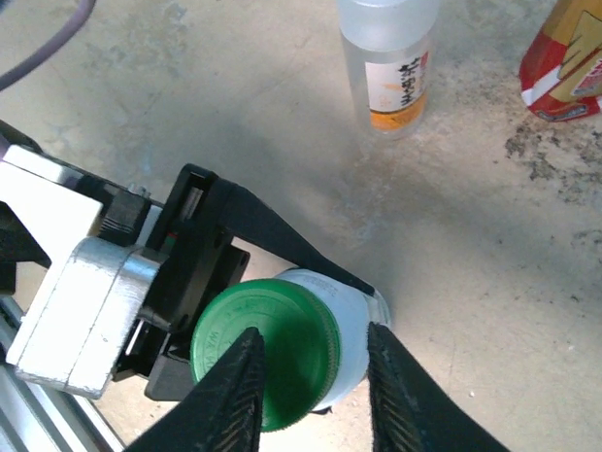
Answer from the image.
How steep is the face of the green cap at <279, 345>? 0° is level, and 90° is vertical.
7 degrees
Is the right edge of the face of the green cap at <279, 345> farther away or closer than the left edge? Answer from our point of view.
closer
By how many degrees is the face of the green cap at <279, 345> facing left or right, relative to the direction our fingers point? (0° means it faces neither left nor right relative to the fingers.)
left by 5 degrees
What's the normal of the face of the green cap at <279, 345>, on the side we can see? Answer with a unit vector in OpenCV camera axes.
x=-0.12, y=-0.19, z=-0.97
